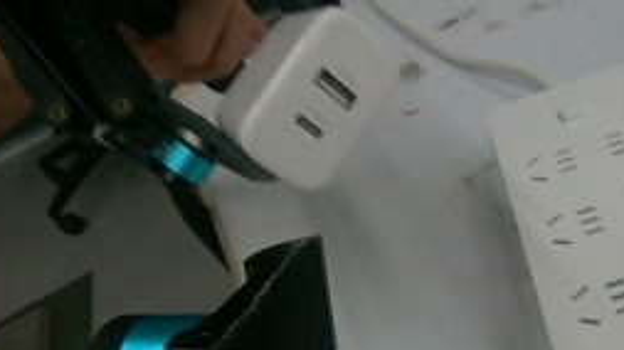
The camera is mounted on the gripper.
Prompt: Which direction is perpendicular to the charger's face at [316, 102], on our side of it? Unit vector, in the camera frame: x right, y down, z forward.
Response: (0.19, 0.11, -0.98)

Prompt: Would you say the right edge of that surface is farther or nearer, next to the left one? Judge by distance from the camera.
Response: farther

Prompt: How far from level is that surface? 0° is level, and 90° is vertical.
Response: 70°

